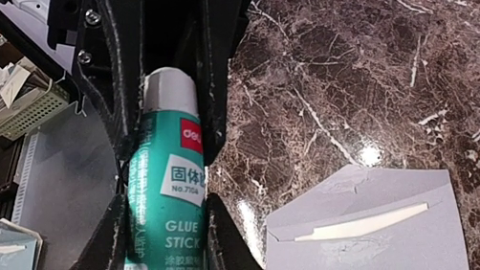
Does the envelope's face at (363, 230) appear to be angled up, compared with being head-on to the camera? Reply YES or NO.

YES

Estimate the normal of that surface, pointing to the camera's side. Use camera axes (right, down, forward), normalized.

(-0.42, -0.44, -0.79)

